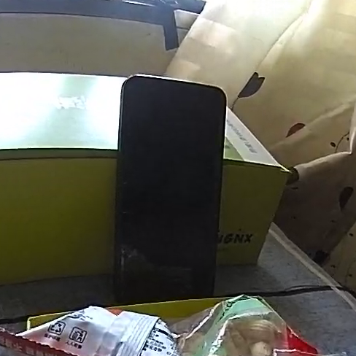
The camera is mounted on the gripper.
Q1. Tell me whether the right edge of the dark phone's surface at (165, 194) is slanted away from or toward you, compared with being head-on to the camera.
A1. away

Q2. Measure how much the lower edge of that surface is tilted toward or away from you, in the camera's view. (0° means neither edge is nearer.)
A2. away by 3 degrees

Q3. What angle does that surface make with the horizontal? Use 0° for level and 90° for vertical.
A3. 69 degrees

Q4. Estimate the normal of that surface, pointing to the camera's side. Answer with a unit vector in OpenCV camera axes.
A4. [0.40, 0.02, -0.92]

